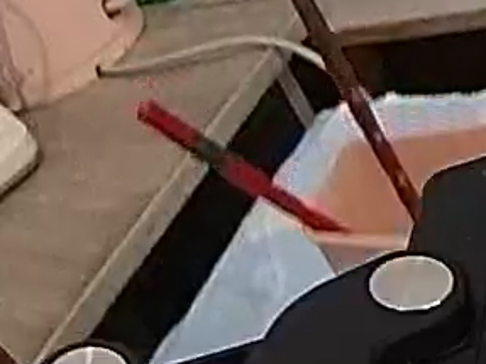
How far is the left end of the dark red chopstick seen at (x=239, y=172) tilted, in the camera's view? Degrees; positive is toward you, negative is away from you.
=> 23
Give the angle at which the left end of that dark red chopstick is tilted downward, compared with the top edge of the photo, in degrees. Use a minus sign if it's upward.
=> -33
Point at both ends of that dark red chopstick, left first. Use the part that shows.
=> (x=140, y=105) and (x=341, y=236)
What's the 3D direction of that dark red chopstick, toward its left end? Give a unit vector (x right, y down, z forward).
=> (-0.78, -0.49, -0.40)
